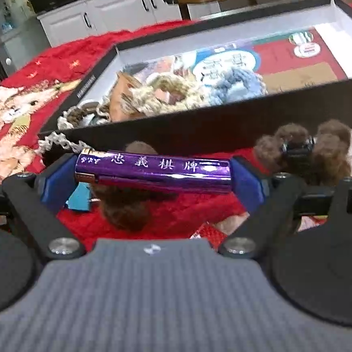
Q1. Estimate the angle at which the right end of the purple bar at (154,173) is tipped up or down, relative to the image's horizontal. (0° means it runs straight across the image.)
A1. 6° down.

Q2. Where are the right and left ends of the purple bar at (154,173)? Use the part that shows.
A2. (232,178) and (75,163)

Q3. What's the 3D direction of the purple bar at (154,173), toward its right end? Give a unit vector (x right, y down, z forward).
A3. x=1.00, y=0.09, z=0.03

